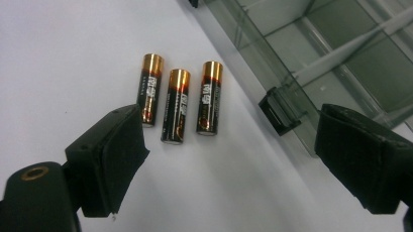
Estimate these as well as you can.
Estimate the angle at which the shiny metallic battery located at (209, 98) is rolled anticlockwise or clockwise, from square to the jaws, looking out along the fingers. clockwise by 5 degrees
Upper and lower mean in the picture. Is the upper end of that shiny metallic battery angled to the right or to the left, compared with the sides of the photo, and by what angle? right by 5 degrees
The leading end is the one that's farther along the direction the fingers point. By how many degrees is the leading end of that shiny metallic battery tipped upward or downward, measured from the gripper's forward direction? up by 62 degrees
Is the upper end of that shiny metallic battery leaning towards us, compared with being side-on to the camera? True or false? false
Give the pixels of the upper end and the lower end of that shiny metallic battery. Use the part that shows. (213, 61) and (206, 135)
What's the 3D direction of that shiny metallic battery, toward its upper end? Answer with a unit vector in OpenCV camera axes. (0.09, -0.98, 0.19)
